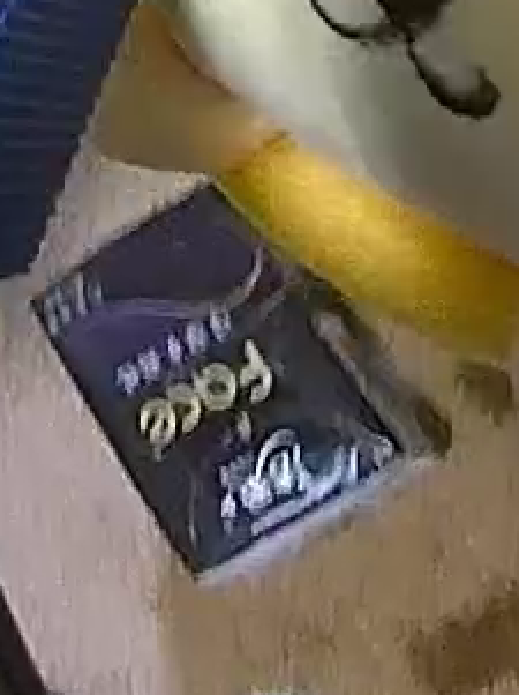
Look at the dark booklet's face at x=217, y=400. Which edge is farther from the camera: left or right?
the left edge

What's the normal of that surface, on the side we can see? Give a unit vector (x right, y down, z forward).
(-0.36, -0.15, -0.92)

